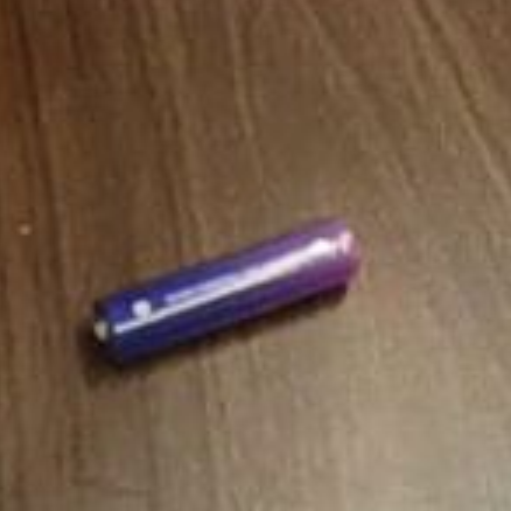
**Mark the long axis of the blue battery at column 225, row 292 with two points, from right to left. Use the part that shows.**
column 357, row 247 and column 93, row 334

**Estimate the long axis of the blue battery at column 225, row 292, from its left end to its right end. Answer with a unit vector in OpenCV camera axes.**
[0.90, -0.28, 0.32]

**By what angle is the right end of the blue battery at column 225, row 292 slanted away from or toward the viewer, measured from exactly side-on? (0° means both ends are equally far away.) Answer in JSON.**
{"direction": "away", "degrees": 17}

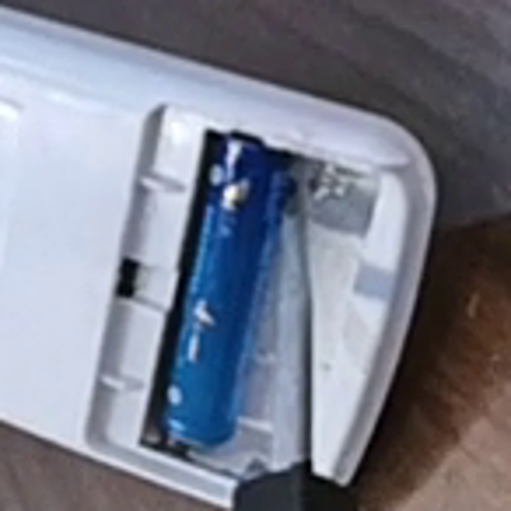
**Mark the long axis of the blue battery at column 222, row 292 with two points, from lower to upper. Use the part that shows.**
column 193, row 446 and column 252, row 138

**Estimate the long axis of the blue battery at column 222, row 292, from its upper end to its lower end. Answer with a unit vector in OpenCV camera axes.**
[-0.18, 0.93, 0.33]

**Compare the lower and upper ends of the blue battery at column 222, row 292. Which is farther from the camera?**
Lower

